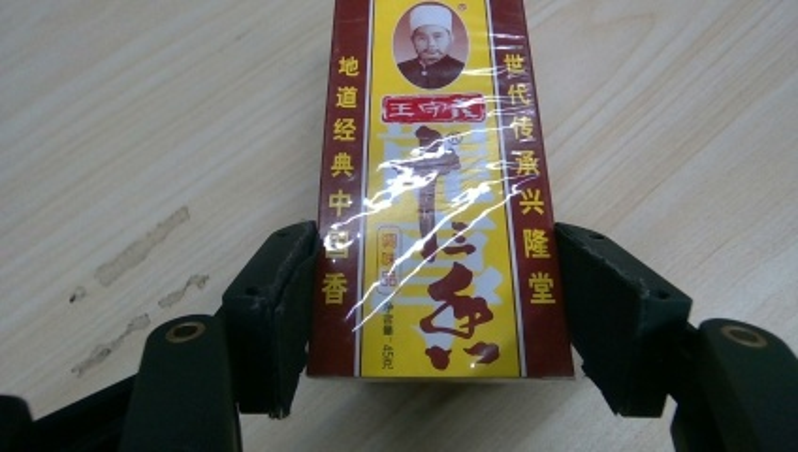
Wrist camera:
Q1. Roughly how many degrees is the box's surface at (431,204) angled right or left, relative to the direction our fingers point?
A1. 2° left

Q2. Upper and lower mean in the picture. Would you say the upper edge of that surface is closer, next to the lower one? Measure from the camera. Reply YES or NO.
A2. NO

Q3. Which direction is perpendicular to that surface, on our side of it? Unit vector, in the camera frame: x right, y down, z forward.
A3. [-0.03, -0.34, -0.94]

